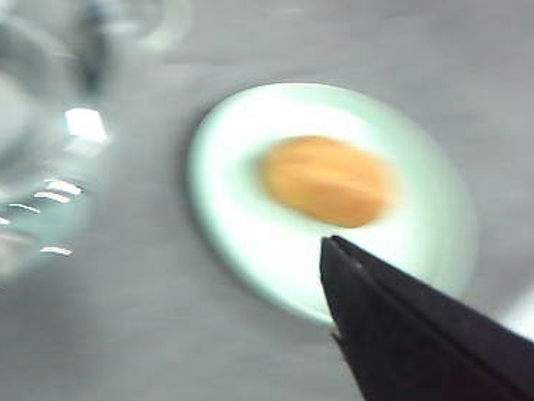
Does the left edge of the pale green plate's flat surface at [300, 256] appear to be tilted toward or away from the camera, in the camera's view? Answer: Toward the camera
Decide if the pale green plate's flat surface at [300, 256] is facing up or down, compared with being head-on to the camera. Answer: Up
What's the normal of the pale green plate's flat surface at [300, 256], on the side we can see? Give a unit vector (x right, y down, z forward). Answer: x=0.36, y=-0.47, z=-0.81
